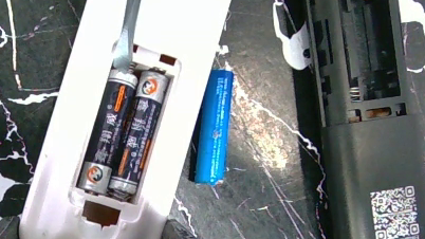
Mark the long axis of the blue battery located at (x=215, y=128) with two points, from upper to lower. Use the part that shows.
(x=222, y=70) and (x=207, y=184)
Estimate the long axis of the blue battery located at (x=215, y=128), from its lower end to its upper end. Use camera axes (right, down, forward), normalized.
(0.11, -0.99, 0.13)
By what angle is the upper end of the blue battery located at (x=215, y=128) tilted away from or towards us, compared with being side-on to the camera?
6 degrees away.
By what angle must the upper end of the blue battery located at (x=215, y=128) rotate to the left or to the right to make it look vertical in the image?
Turn it 8 degrees left.
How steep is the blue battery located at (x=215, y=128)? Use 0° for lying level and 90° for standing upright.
2 degrees.
